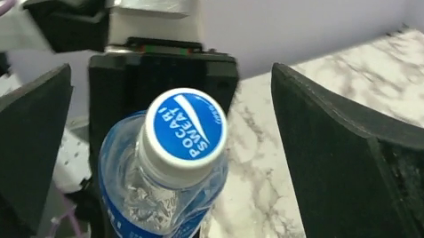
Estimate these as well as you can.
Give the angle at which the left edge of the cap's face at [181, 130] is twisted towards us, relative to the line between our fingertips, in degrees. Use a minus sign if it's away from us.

10

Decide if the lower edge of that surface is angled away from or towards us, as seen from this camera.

towards

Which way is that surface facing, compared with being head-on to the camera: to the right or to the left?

right

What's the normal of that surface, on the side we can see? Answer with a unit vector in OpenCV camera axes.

[0.23, -0.27, -0.94]

